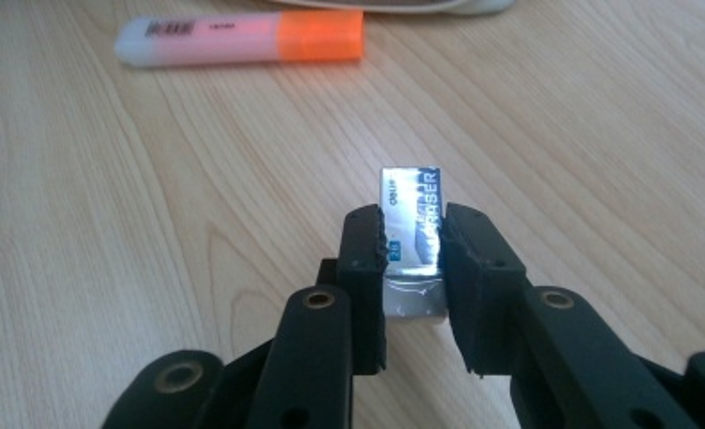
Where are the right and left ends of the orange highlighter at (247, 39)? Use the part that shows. (363, 36) and (113, 43)
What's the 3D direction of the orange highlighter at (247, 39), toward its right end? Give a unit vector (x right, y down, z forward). x=0.99, y=-0.01, z=-0.11
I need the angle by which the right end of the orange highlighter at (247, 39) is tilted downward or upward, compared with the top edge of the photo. up by 2°
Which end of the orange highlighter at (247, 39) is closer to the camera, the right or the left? right
